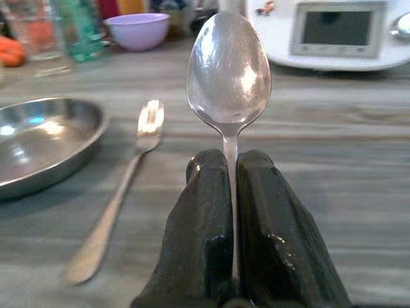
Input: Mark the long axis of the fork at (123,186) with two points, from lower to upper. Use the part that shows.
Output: (75,286) and (163,103)
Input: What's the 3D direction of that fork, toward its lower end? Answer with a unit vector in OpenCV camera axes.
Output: x=-0.08, y=0.60, z=-0.80
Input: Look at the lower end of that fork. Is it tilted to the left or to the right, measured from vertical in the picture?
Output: Left
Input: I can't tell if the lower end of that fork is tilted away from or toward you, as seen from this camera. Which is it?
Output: Toward
